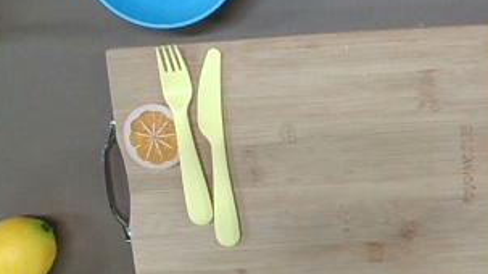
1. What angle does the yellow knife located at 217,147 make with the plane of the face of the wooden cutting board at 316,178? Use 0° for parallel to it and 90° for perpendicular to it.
1 deg
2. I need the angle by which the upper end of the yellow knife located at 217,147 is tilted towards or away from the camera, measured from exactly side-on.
towards the camera by 11 deg
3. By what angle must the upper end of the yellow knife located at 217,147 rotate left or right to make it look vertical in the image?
turn it right by 7 deg
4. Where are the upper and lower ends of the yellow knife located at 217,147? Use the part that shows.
205,49 and 229,246
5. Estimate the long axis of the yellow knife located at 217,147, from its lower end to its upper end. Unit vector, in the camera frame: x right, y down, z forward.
x=-0.12, y=-0.98, z=-0.17
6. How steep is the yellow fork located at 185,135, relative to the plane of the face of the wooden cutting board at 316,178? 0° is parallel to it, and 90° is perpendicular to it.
1 deg
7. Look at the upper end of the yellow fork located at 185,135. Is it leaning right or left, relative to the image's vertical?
left
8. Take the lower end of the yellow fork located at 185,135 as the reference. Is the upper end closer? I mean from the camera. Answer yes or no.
yes
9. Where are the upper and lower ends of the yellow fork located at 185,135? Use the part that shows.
169,45 and 201,225
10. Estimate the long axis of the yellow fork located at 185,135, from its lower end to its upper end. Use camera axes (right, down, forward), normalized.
x=-0.16, y=-0.97, z=-0.16
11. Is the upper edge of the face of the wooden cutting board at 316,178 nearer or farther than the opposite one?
nearer
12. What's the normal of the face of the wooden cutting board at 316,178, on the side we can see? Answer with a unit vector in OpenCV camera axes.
x=-0.20, y=0.21, z=-0.96
